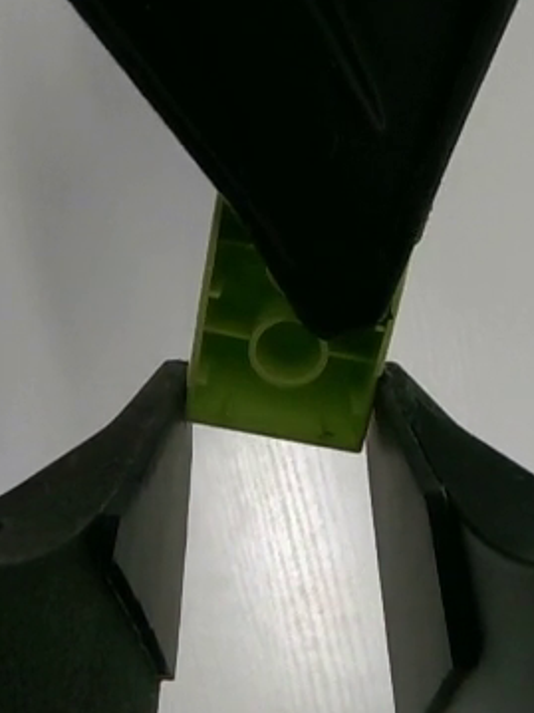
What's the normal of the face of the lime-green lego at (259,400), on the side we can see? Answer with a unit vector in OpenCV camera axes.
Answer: x=0.08, y=0.45, z=-0.89
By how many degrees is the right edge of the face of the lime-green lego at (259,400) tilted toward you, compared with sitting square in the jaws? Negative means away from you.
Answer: -6
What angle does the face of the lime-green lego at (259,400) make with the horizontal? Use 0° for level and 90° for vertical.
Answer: 22 deg.
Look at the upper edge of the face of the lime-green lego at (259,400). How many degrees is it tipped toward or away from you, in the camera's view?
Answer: Toward by 30 deg.
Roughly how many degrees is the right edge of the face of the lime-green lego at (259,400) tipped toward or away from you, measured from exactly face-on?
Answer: Away by 5 deg.
